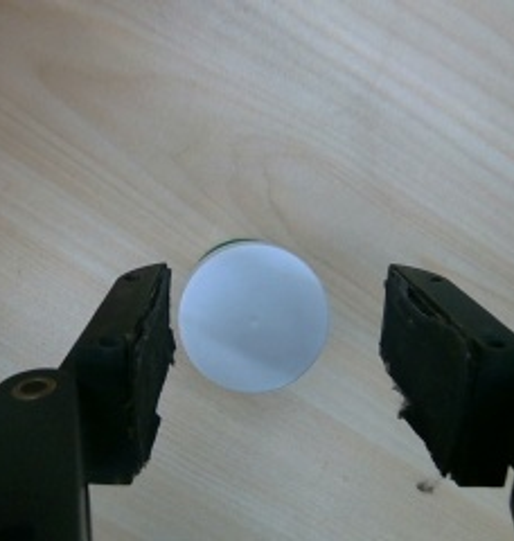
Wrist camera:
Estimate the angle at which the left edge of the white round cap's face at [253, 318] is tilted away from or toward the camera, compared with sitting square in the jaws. Away by 4 degrees
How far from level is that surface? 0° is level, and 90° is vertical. 7 degrees
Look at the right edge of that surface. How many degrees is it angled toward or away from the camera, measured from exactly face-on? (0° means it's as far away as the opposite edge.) Toward by 2 degrees
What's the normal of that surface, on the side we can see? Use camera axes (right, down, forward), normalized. (-0.02, 0.04, -1.00)
